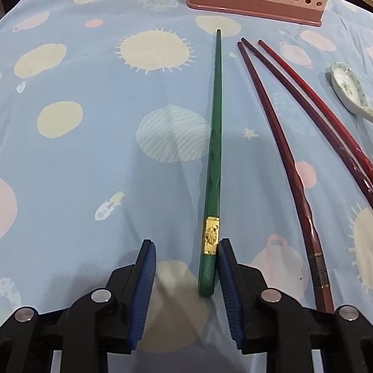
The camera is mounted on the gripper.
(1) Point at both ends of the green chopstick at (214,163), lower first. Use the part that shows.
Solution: (205,297) and (218,29)
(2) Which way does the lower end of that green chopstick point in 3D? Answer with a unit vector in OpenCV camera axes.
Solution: x=-0.10, y=0.86, z=-0.50
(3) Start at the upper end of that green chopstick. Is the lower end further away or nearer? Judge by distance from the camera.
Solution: nearer
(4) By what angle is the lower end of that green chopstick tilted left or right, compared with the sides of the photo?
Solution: left by 3 degrees
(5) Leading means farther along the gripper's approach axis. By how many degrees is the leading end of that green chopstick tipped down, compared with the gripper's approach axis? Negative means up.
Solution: -43
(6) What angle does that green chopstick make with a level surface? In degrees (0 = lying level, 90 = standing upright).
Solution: 2 degrees
